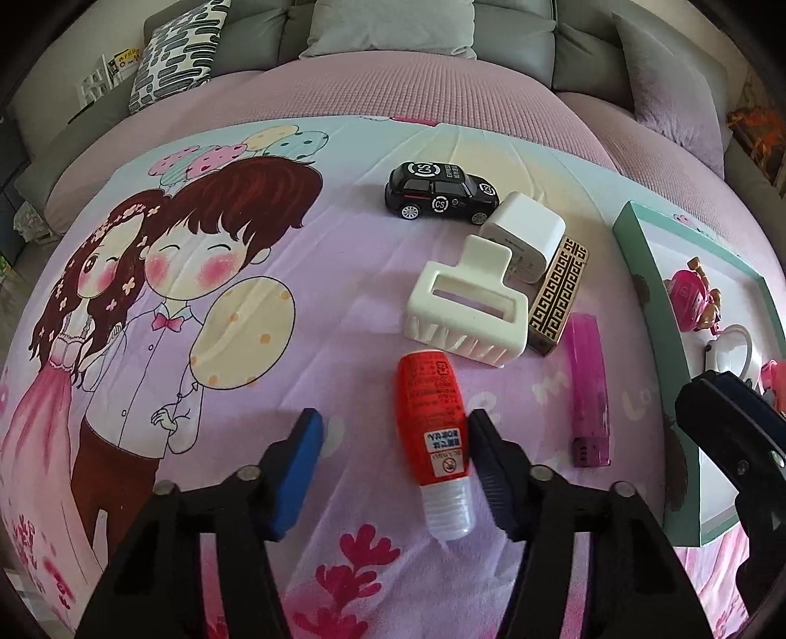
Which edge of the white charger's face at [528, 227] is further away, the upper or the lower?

upper

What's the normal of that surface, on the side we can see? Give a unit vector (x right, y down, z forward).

[0.05, -0.45, -0.89]

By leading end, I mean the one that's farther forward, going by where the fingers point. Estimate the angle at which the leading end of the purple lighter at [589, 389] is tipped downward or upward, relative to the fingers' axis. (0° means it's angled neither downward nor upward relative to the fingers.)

50 degrees up

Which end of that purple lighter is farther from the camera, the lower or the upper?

upper

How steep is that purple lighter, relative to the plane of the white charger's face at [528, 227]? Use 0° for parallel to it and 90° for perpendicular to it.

2 degrees

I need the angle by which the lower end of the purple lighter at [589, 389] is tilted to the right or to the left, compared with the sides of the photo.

5 degrees right

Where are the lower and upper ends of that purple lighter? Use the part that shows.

[591, 467] and [579, 312]

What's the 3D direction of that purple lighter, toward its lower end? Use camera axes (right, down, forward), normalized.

[-0.12, 0.87, -0.48]

